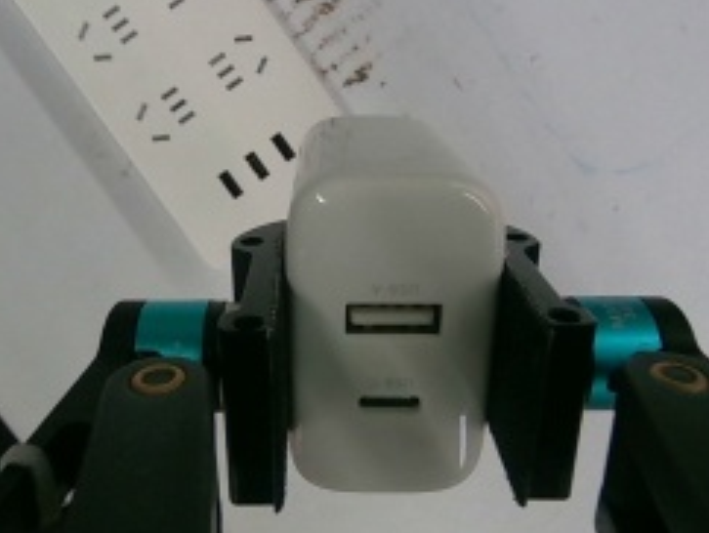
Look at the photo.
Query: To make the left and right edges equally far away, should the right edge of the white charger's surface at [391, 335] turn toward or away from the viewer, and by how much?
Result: Turn it 6° toward the viewer
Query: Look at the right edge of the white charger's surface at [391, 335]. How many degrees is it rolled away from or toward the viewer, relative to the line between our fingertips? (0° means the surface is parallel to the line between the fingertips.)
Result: 1° toward the viewer
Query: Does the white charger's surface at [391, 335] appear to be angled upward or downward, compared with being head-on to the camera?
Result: Downward
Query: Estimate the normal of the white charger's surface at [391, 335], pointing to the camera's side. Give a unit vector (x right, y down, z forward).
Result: [0.04, 0.32, -0.95]
